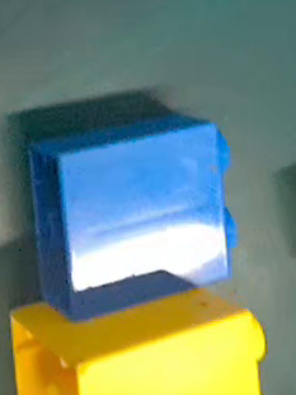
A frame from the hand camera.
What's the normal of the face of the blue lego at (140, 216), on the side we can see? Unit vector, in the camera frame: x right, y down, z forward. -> (0.48, 0.18, -0.86)
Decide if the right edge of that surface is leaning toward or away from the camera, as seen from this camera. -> away
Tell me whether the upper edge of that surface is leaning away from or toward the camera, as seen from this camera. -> toward
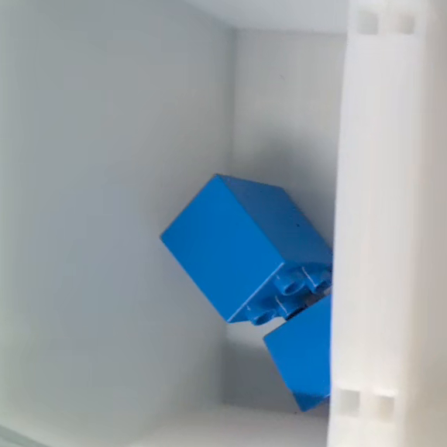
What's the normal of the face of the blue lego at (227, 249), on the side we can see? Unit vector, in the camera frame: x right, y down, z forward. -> (-0.67, -0.06, -0.74)
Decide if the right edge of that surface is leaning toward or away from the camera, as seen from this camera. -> toward
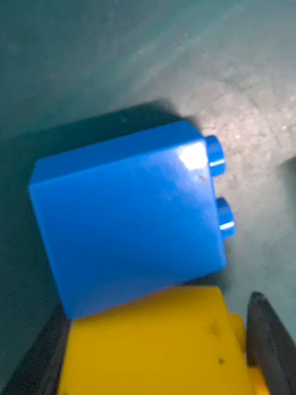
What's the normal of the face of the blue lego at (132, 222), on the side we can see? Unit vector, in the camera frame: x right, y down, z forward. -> (0.12, 0.45, -0.88)
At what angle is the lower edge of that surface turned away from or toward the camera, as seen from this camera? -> away by 30°
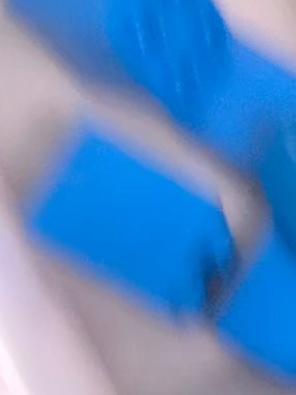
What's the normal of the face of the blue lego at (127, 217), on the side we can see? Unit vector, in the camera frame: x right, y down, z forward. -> (-0.26, -0.32, -0.91)
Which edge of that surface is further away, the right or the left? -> left
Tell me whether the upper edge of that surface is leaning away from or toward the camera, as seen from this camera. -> away
